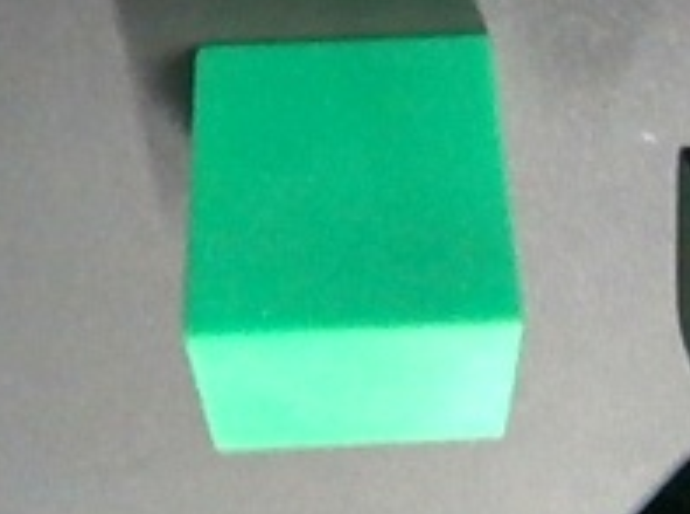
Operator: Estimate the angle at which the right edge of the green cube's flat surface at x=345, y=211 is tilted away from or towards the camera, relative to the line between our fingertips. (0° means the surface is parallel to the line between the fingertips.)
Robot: 0 degrees.
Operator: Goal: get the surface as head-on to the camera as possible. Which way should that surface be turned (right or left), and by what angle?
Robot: Turn it 2 degrees right.
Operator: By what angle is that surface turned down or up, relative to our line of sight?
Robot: 26 degrees up.
